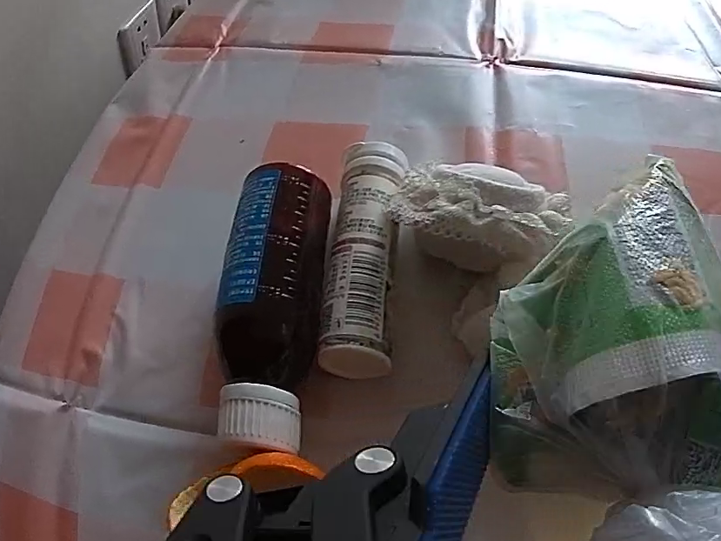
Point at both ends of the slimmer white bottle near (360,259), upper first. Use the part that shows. (376,141) and (352,378)
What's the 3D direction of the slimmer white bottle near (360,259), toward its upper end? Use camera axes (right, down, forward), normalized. x=0.09, y=-0.85, z=0.52
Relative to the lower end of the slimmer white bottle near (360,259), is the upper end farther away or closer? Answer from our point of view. farther away
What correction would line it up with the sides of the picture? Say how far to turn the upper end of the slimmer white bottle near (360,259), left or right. turn it 6° left
